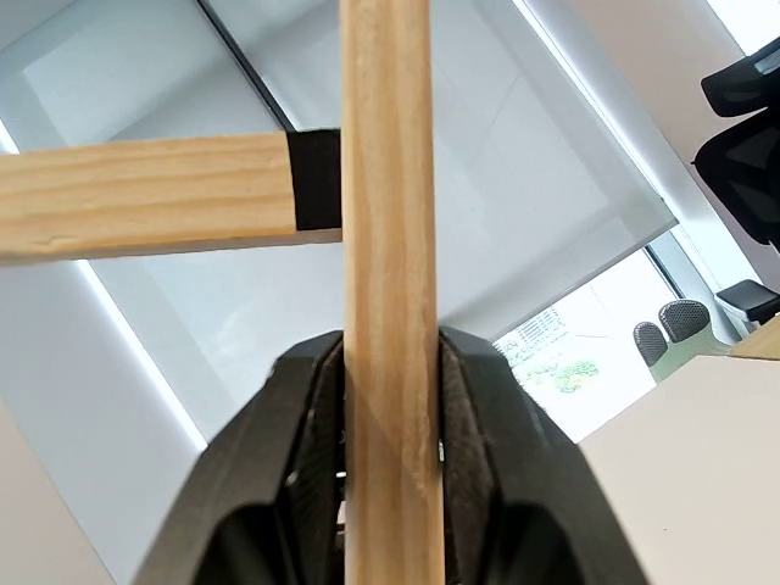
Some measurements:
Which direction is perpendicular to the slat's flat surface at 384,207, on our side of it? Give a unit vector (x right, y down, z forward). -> [-0.02, -0.13, -0.99]
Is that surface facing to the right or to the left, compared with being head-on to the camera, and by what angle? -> Left by 2°.
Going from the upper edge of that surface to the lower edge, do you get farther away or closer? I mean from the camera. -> Closer.
